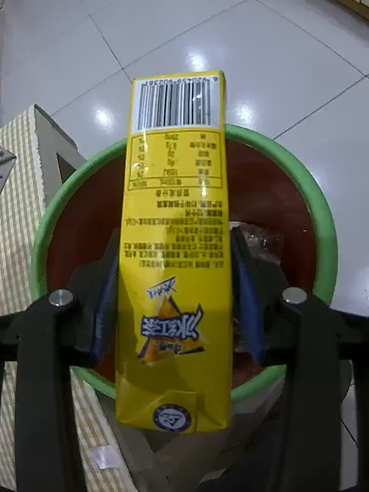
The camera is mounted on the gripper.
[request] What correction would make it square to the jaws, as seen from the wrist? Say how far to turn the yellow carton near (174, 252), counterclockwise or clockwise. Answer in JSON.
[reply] {"turn": "CCW", "degrees": 2}
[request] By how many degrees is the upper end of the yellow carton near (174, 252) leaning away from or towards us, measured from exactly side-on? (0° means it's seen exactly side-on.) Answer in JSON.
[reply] {"direction": "away", "degrees": 7}
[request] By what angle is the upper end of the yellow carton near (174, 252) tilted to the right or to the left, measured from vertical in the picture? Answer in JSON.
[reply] {"direction": "right", "degrees": 2}
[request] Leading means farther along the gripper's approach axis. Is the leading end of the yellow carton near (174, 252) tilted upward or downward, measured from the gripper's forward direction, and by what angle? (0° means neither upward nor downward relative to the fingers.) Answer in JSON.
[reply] {"direction": "up", "degrees": 53}
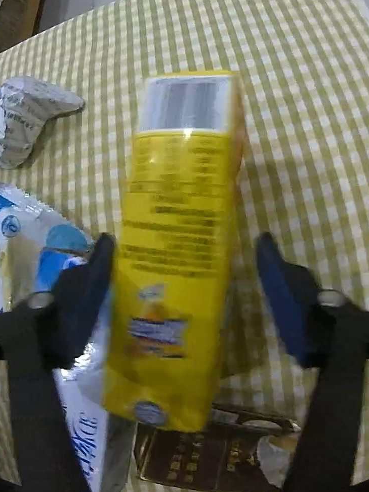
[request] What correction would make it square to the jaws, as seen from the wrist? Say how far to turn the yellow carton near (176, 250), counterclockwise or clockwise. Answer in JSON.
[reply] {"turn": "CCW", "degrees": 8}
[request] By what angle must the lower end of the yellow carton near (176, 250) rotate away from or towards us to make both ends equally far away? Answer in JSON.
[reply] {"turn": "away", "degrees": 1}
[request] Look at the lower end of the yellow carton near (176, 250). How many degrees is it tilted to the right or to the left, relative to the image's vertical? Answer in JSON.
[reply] {"direction": "left", "degrees": 7}
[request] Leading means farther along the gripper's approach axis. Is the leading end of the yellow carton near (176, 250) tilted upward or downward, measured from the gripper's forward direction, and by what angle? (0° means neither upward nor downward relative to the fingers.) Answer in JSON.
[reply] {"direction": "up", "degrees": 58}
